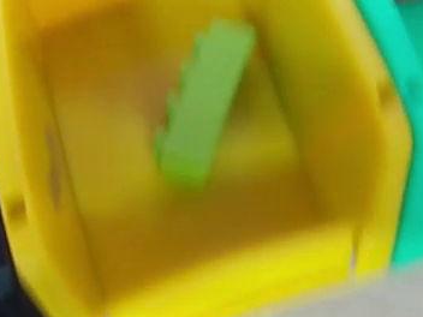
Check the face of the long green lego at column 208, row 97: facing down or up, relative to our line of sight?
up

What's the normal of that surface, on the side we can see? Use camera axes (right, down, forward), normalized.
[0.10, -0.26, -0.96]

